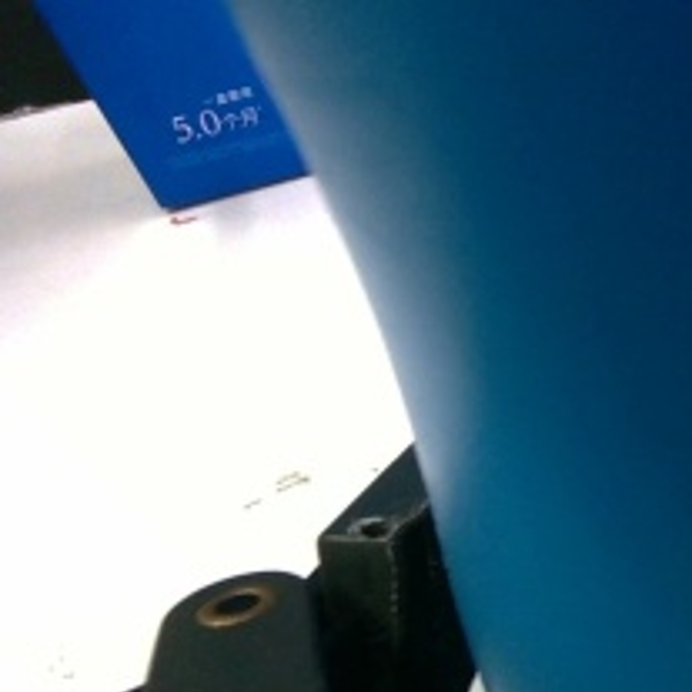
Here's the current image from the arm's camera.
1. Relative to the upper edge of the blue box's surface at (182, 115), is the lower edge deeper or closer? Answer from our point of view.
deeper
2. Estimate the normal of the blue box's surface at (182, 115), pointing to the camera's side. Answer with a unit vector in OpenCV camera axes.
(0.15, 0.49, -0.86)
